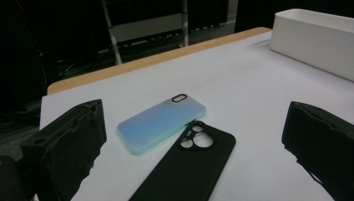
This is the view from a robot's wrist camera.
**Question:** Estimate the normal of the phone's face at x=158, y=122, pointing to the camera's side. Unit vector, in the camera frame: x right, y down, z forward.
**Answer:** (-0.06, -0.77, -0.64)

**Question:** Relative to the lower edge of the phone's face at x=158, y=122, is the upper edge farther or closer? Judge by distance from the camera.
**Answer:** farther

